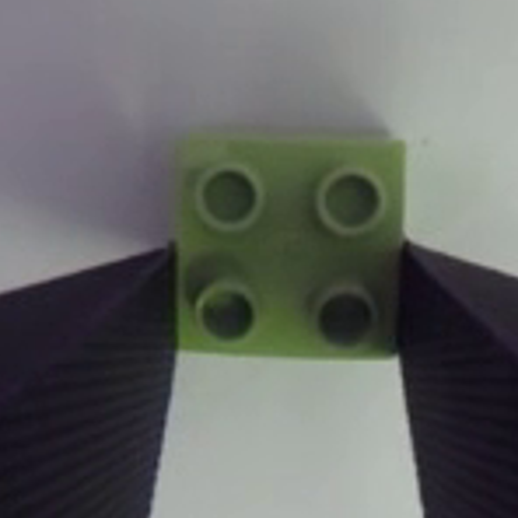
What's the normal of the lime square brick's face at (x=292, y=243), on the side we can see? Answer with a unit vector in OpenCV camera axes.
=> [-0.11, 0.22, -0.97]
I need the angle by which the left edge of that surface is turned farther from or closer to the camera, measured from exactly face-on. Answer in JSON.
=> {"direction": "farther", "degrees": 4}
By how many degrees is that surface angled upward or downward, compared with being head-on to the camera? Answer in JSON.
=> {"direction": "down", "degrees": 12}
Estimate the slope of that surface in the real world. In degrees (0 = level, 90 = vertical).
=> 2°
